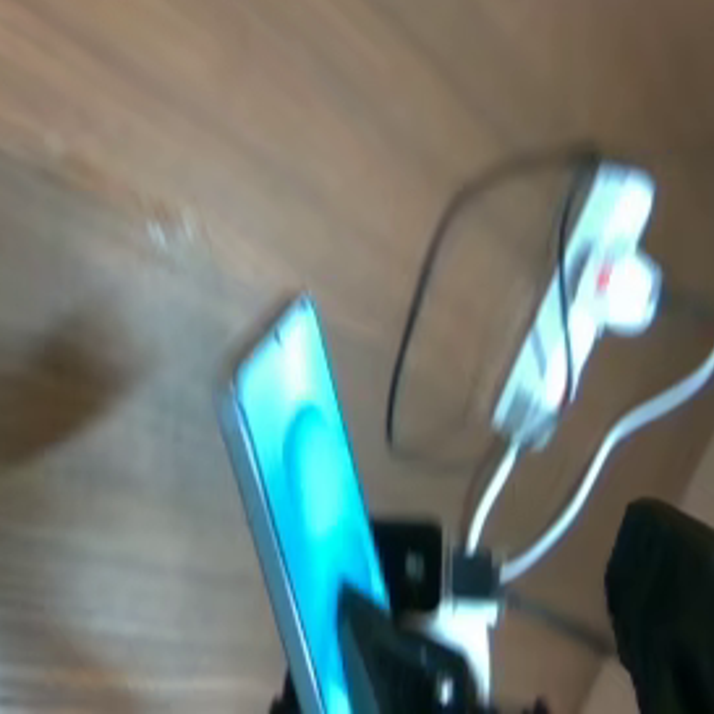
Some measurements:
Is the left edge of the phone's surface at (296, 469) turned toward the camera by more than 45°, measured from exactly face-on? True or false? true
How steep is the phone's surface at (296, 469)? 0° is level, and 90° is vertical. 26°
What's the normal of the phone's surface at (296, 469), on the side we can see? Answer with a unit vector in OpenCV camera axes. (0.87, -0.05, -0.49)
